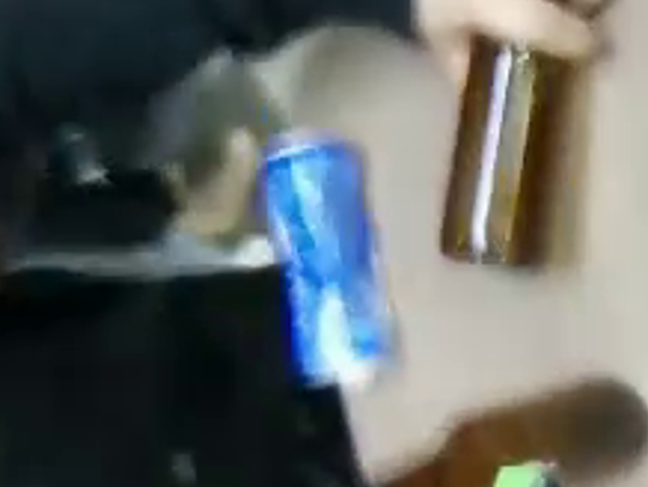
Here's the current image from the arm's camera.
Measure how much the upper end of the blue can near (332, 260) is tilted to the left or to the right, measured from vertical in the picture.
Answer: left by 11 deg
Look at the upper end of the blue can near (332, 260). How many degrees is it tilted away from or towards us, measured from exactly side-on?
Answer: away by 4 deg
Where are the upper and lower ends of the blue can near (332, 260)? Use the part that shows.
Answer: (310, 132) and (359, 386)
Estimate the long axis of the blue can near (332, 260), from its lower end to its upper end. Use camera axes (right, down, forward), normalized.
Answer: [-0.18, -0.98, 0.09]
